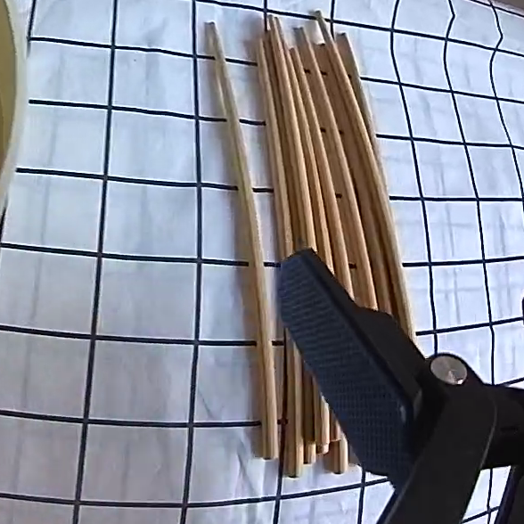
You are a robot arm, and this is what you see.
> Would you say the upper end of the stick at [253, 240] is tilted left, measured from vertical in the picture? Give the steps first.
Ends: upper [212, 23]; lower [274, 458]
Result: yep
